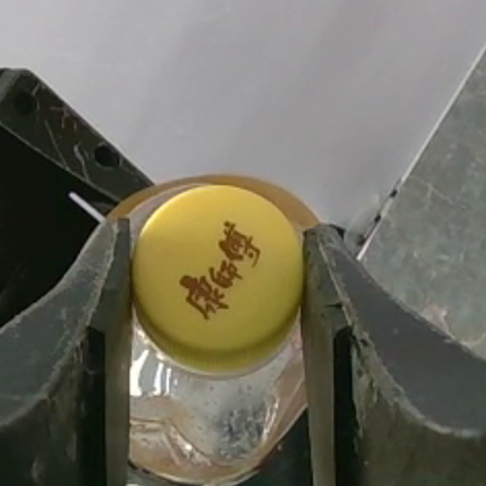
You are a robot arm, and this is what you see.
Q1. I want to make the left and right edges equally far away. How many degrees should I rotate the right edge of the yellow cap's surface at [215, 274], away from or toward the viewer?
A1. turn it toward the viewer by 1 deg

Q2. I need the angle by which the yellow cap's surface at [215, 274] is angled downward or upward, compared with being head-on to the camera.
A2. up by 7 deg

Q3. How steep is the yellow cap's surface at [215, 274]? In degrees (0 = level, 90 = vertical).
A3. 70 deg

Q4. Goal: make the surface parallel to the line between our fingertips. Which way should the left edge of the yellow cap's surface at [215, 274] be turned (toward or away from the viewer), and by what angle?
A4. turn it away from the viewer by 2 deg

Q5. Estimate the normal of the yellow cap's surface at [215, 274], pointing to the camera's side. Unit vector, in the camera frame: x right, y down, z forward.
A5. x=0.05, y=-0.16, z=-0.99

